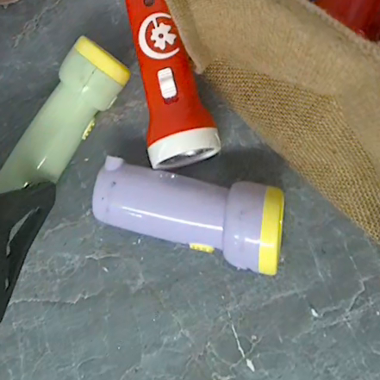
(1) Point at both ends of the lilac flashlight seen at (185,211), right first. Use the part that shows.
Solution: (280,236) and (94,188)
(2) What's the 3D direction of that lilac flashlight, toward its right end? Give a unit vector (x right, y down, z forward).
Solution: [0.96, 0.19, -0.22]
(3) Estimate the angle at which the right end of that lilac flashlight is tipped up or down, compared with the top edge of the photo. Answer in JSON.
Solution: {"direction": "down", "degrees": 15}
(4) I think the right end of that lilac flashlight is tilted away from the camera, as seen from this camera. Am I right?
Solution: No.
